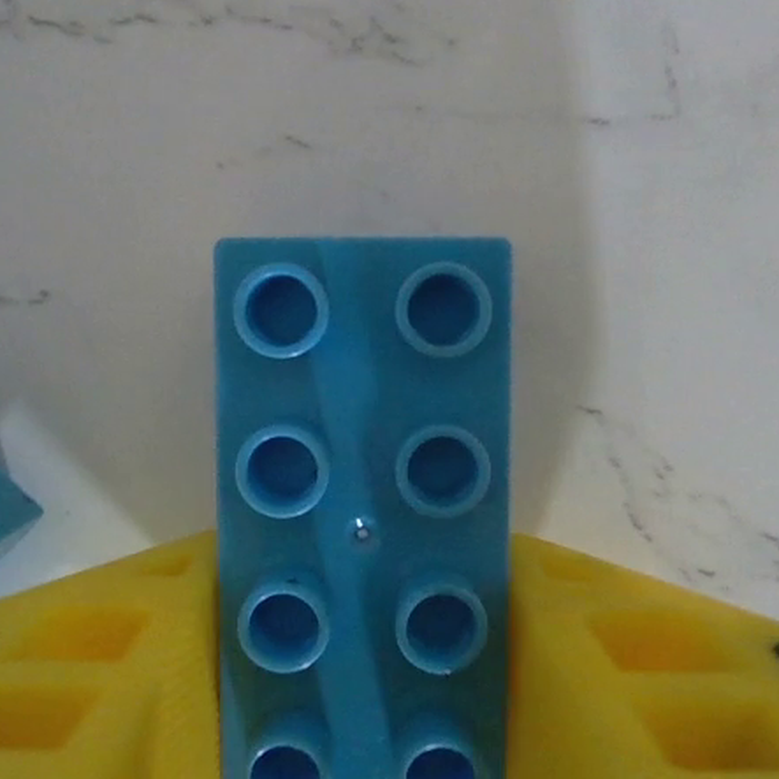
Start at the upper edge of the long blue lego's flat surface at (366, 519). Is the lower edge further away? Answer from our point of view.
yes

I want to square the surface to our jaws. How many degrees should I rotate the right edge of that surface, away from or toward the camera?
turn it 1 degree away from the camera

